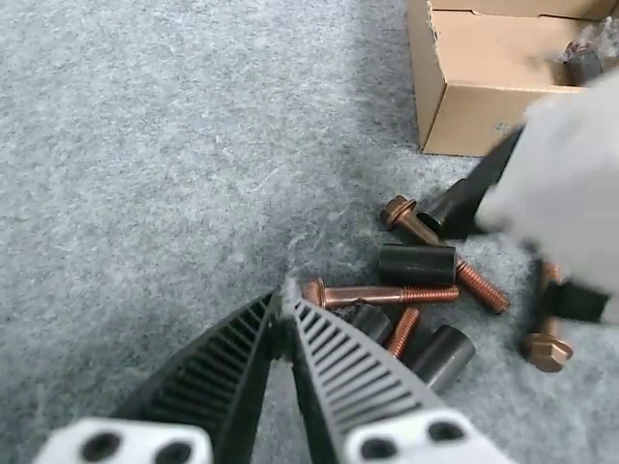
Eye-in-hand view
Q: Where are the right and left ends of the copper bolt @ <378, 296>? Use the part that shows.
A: <458, 293> and <303, 298>
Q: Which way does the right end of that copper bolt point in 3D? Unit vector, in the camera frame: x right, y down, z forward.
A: [1.00, -0.02, 0.10]
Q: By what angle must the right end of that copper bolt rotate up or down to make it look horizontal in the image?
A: turn it down by 2°
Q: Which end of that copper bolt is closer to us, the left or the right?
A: left
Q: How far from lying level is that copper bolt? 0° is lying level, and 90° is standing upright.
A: 3°
